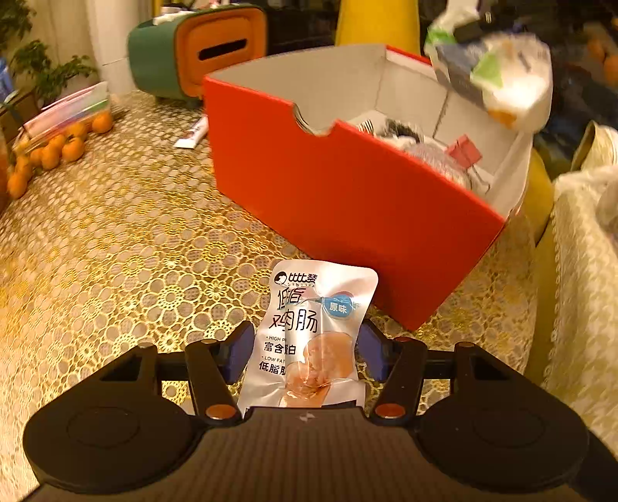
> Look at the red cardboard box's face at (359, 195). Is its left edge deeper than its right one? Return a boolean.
True
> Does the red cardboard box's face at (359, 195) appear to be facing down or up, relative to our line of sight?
Down
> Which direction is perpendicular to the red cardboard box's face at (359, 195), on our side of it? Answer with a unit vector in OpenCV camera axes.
(-0.66, 0.55, -0.52)
